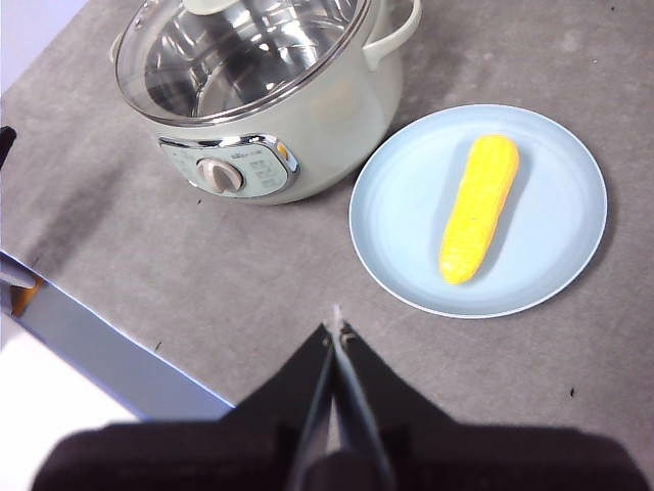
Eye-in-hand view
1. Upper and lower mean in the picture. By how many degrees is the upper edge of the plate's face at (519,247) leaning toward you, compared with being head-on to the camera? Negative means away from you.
-25
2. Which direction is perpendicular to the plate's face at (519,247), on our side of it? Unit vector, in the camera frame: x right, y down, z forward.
[-0.30, -0.42, -0.86]
